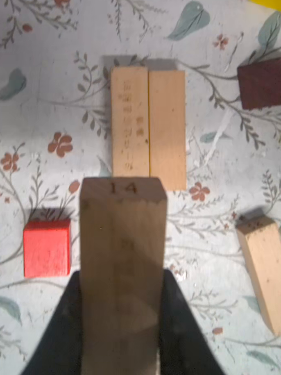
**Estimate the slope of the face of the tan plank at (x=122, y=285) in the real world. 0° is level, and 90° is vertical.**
10 degrees

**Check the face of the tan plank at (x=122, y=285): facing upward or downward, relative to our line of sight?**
Down

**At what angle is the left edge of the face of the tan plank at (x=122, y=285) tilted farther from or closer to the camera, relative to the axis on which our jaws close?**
Farther by 1 degree

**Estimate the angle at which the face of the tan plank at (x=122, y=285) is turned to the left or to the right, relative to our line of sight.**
0 degrees

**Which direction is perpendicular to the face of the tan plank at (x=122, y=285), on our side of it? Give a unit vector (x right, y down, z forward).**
x=0.07, y=0.39, z=-0.92

